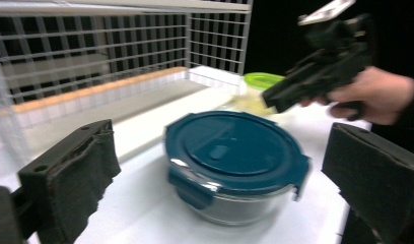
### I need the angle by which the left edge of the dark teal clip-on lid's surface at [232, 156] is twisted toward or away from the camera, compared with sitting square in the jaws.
Toward by 4 degrees

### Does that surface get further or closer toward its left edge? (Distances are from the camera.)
Closer

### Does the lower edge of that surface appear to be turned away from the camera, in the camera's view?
No

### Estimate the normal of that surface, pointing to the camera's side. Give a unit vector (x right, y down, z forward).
[0.08, -0.87, -0.49]

